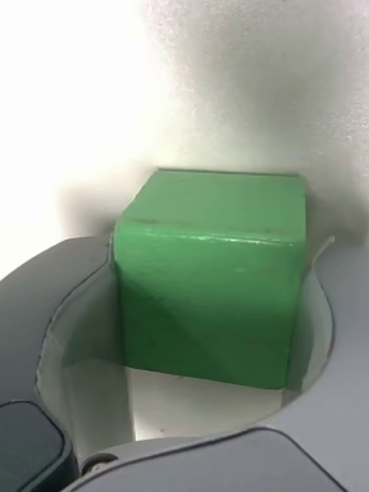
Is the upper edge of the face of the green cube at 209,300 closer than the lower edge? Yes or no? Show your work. Normal (right, down, forward): [-0.17, 0.39, -0.91]
Result: yes
